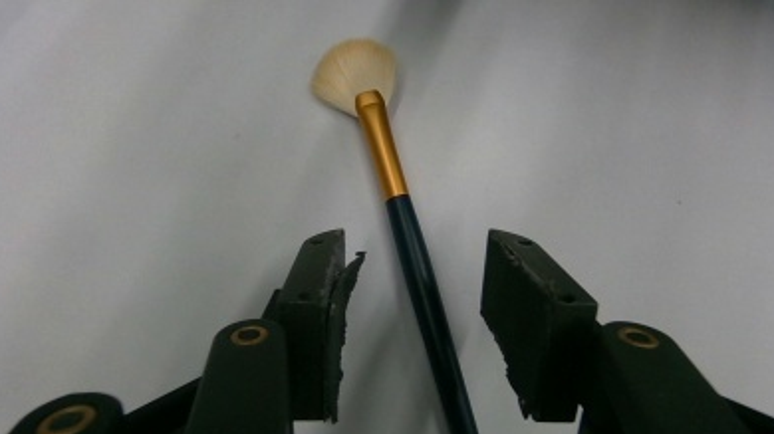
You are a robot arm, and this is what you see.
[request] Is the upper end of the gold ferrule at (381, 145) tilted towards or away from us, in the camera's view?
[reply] away
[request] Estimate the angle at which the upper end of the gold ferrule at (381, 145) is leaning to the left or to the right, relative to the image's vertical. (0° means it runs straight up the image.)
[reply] left by 16 deg
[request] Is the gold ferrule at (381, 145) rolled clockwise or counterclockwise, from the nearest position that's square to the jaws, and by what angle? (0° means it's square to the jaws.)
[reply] CCW by 17 deg
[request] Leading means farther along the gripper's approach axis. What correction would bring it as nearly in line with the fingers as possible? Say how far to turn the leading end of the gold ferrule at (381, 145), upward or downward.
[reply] turn it down by 57 deg
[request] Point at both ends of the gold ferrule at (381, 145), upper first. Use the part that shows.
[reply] (366, 92) and (396, 196)
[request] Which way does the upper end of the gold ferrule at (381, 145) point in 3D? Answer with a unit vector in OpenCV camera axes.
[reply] x=-0.26, y=-0.92, z=0.30
